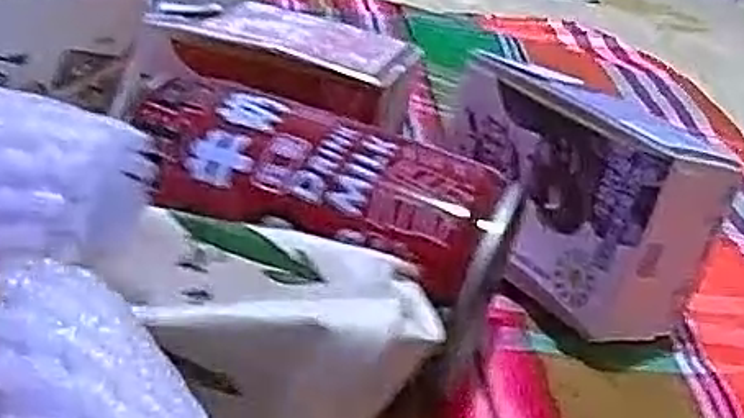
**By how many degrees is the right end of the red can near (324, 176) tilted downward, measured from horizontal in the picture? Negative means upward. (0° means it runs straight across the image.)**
18

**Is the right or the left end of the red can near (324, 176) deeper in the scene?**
left

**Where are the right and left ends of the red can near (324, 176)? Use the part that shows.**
(517, 242) and (128, 119)

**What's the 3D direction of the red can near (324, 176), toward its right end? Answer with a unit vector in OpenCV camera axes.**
(0.93, 0.31, -0.19)

